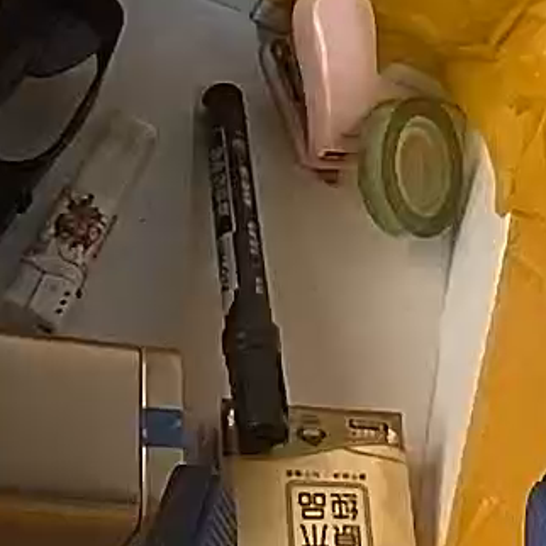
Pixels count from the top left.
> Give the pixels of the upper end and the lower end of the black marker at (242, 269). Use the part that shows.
(221, 83) and (265, 454)
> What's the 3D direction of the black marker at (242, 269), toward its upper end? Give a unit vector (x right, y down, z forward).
x=-0.11, y=-0.77, z=0.63
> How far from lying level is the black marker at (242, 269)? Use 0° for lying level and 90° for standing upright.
12°
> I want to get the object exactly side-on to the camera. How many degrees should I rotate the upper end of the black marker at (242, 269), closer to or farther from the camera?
turn it 41° closer to the camera
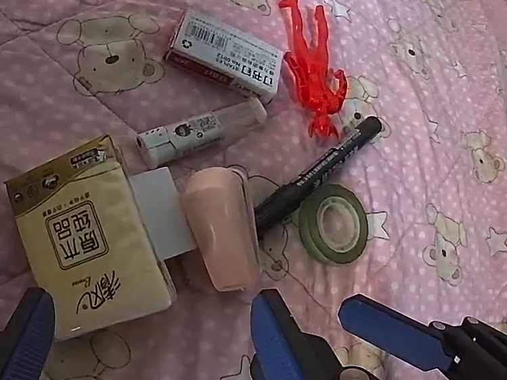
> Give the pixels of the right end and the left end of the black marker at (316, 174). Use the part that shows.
(379, 118) and (251, 228)
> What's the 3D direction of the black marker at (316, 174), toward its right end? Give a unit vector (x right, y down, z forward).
x=0.69, y=-0.52, z=0.51
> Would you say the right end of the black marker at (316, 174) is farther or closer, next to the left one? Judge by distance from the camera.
farther
